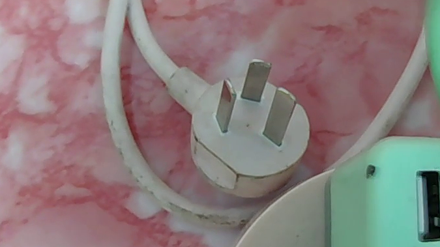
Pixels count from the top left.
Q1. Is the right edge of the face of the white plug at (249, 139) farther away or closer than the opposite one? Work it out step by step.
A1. Normal (right, down, forward): x=0.09, y=-0.45, z=-0.89
Result: farther away

